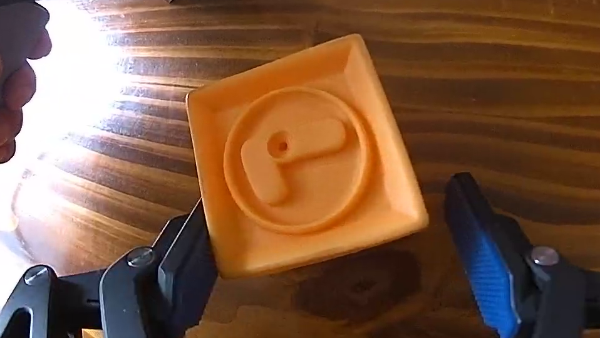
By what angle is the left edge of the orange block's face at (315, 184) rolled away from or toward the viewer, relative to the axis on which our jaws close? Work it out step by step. Normal (right, down, forward): [-0.22, -0.18, -0.96]
Line between the fingertips: [0.99, 0.01, -0.10]
Result: Away by 7°.
